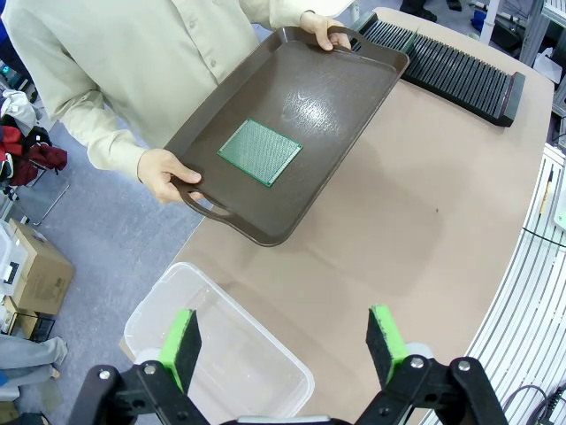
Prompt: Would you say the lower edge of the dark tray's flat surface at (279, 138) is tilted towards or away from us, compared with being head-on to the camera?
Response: towards us

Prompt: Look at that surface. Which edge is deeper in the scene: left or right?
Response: the left edge

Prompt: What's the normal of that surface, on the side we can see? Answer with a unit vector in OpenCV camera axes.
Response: x=-0.28, y=-0.35, z=-0.89

